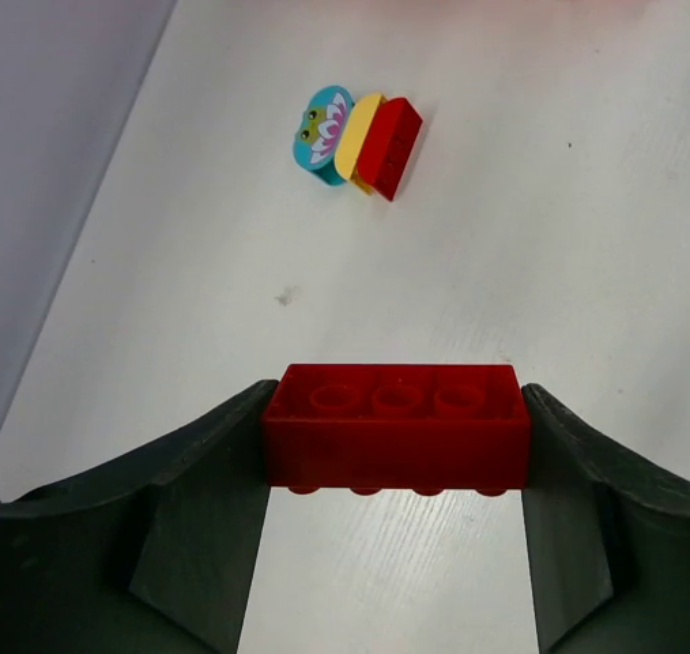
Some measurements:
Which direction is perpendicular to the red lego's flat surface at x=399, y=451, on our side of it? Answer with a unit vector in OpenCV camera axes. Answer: [-0.15, 0.34, -0.93]
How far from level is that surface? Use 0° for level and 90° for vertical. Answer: 35 deg
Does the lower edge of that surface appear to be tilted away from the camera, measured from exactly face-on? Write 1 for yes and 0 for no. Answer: 1
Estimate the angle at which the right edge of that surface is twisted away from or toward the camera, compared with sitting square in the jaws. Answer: toward the camera by 2 deg
